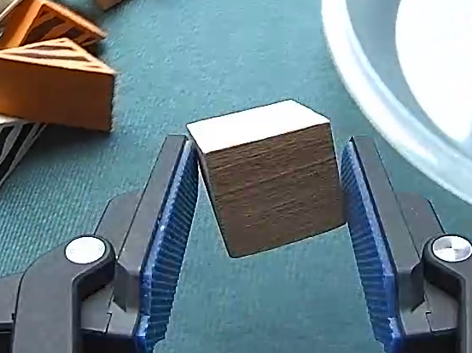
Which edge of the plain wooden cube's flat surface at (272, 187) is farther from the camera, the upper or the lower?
The lower edge.
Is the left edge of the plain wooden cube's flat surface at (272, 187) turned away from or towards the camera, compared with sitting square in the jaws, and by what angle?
14 degrees towards the camera.
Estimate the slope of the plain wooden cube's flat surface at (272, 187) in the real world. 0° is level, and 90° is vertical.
55 degrees.
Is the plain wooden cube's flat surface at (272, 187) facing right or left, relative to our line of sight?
Right.
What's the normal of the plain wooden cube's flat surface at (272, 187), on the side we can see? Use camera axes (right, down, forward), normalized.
x=0.18, y=0.36, z=-0.92
